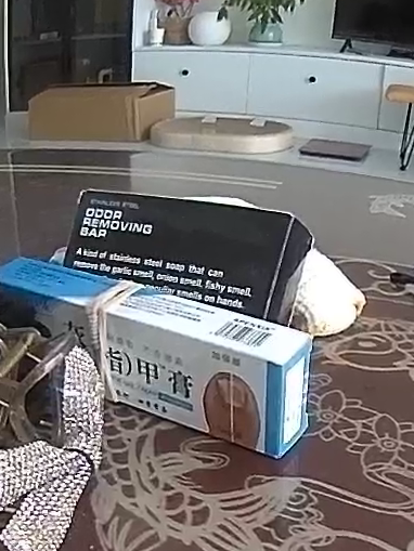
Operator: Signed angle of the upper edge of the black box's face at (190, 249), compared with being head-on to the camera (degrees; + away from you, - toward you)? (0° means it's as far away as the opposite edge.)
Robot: 19
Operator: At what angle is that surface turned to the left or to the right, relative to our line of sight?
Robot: 24° left
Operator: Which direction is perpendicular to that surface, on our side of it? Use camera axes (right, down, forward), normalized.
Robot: [-0.36, -0.27, -0.89]
